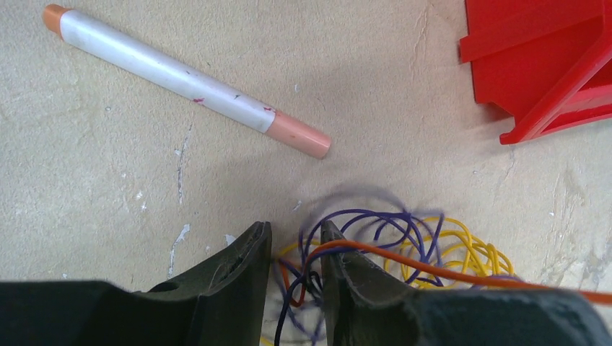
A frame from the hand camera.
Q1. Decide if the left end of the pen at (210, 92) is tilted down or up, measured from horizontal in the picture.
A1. Up.

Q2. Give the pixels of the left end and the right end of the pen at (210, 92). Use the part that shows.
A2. (43, 12) and (328, 149)

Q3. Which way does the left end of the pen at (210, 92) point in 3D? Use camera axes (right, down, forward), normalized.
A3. [-0.87, -0.38, -0.30]

